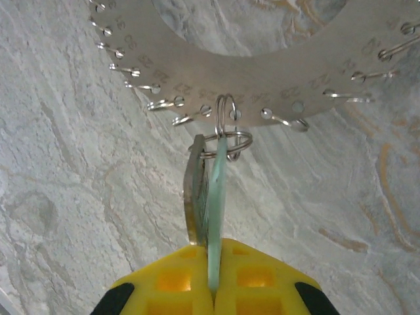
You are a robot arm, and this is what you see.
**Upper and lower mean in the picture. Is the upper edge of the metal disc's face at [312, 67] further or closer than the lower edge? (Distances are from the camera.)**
Further.

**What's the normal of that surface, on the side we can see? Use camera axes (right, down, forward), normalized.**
[-0.26, -0.21, -0.94]

